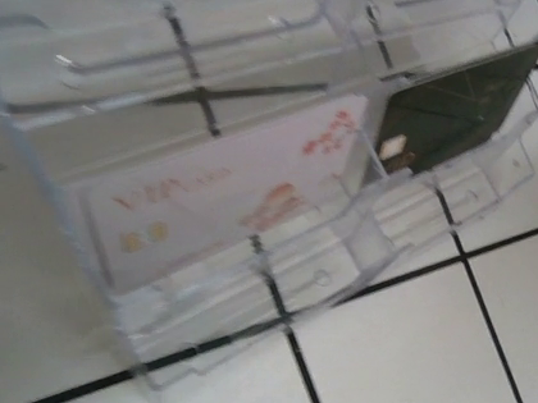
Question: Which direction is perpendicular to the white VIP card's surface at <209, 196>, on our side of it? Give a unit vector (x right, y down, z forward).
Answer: [0.53, 0.70, -0.48]

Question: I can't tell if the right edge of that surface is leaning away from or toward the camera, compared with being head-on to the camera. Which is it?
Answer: away

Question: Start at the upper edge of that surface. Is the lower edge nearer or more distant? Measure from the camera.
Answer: more distant

